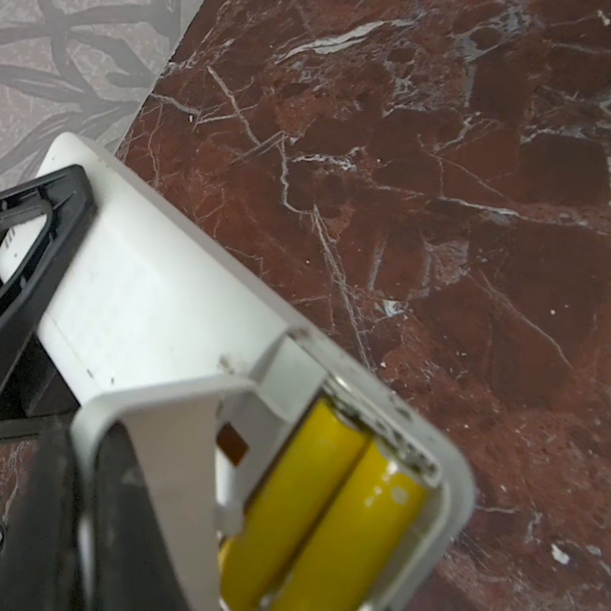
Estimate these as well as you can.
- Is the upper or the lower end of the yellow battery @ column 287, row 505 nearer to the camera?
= the upper end
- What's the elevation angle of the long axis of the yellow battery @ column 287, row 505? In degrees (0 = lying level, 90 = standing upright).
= 5 deg
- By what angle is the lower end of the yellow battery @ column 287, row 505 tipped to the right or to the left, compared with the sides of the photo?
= to the left by 33 deg
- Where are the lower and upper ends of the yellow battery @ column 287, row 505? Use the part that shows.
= column 225, row 603 and column 345, row 415
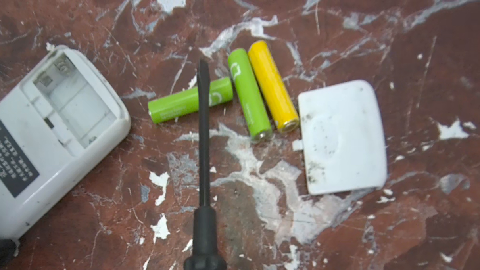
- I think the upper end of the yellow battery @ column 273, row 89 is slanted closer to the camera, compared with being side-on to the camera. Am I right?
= no
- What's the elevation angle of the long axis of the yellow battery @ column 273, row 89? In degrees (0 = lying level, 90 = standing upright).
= 0 deg
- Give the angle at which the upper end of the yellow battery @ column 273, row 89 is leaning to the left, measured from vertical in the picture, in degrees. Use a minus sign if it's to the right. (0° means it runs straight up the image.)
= 23
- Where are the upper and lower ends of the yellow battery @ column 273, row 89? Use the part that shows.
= column 253, row 43 and column 291, row 130
